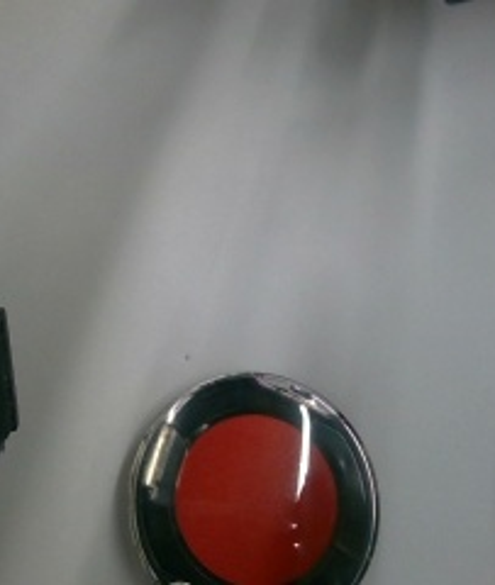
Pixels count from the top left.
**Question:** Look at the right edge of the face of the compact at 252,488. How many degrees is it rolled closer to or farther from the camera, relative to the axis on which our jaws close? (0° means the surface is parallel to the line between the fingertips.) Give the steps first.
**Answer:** Normal (right, down, forward): (0.13, -0.44, -0.89)
Line between the fingertips: (1.00, 0.00, 0.04)
Result: Farther by 5°.

